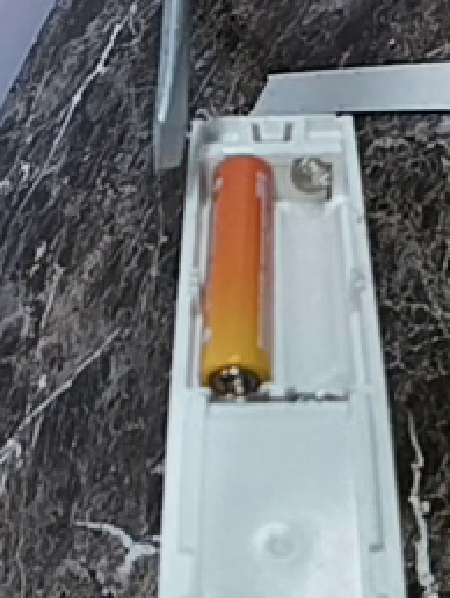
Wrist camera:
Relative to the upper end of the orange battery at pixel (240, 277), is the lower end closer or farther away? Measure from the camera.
Closer.
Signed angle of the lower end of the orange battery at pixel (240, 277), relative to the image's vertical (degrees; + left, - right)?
2
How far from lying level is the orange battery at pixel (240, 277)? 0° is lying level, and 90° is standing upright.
5 deg.
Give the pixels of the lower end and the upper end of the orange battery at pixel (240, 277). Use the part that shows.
(236, 395) and (243, 158)
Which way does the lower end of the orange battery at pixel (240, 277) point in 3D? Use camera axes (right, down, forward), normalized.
x=-0.03, y=0.77, z=-0.63
